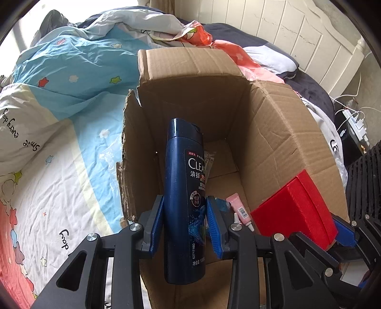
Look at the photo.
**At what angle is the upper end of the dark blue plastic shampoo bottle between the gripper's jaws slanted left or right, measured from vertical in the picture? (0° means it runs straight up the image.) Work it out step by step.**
Ends: upper [186, 118]; lower [183, 284]
Result: 1° right

